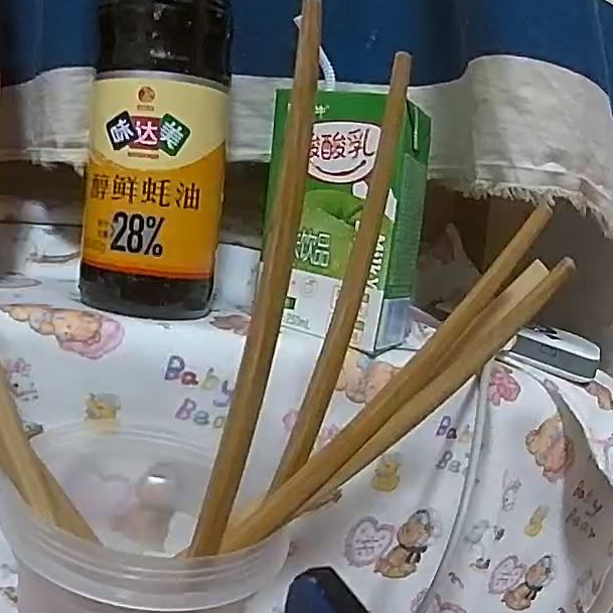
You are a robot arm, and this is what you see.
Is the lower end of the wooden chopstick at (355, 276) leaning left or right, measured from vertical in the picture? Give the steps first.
Ends: lower (279, 495); upper (404, 52)
Result: Left.
